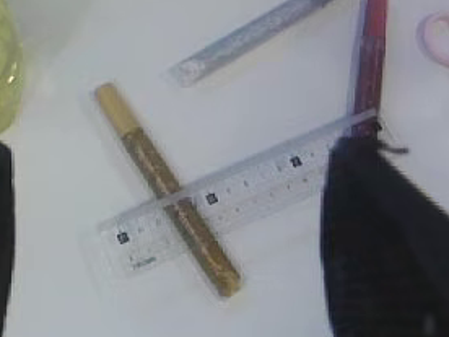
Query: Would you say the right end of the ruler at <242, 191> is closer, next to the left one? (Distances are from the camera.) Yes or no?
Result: no
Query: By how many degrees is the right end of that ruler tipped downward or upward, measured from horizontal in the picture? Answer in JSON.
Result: {"direction": "up", "degrees": 28}
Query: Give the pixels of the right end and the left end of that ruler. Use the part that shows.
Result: <379, 119> and <105, 265>
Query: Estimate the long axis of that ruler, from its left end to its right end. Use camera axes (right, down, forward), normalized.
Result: x=0.87, y=-0.45, z=0.20
